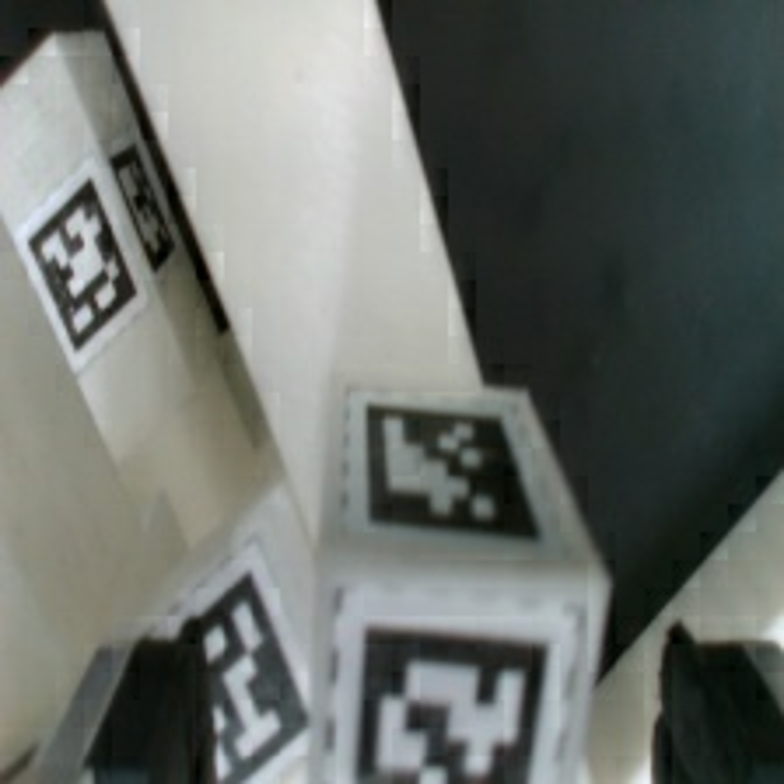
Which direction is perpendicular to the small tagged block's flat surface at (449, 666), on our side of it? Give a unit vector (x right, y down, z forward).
x=0.06, y=0.35, z=-0.94
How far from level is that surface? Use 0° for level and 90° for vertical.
0°.
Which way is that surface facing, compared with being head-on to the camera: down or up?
Down.
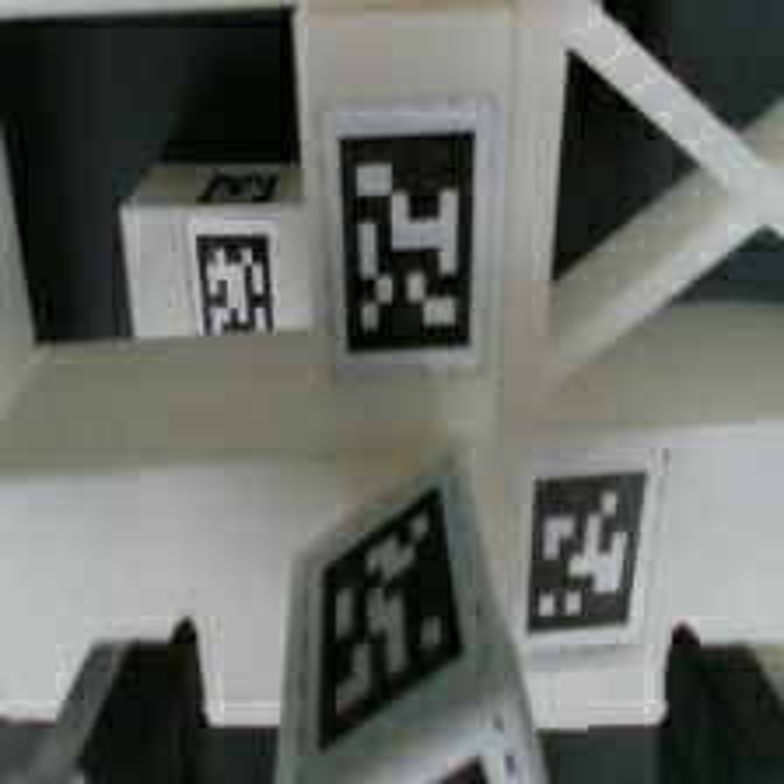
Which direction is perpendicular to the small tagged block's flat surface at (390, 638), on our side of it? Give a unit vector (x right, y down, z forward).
x=-0.41, y=-0.76, z=-0.50
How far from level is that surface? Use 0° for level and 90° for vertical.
86°.
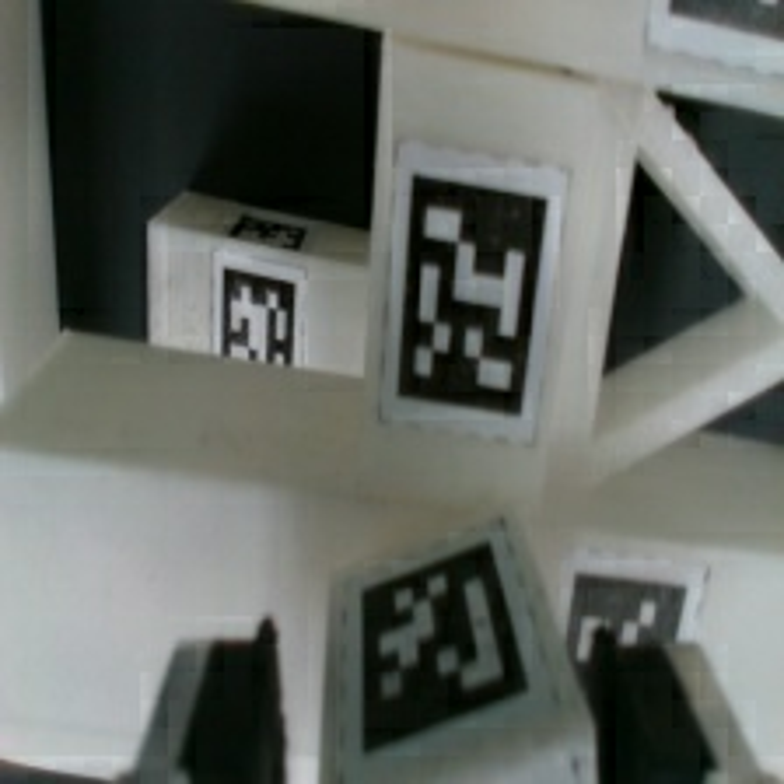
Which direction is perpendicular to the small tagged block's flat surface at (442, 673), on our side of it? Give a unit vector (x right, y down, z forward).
x=-0.18, y=-0.91, z=-0.38
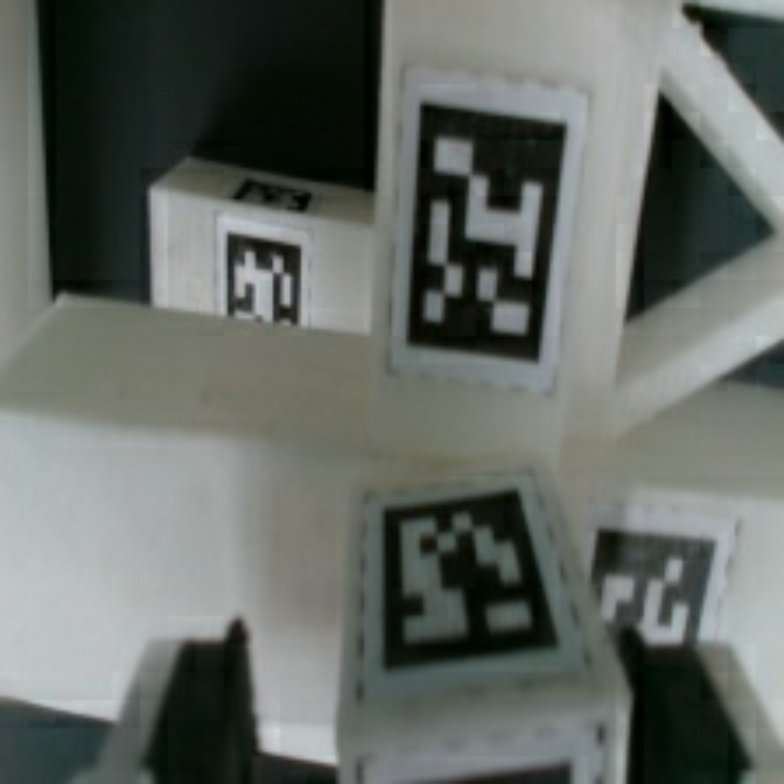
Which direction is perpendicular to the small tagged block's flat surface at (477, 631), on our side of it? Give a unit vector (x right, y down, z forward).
x=-0.08, y=-0.91, z=-0.41
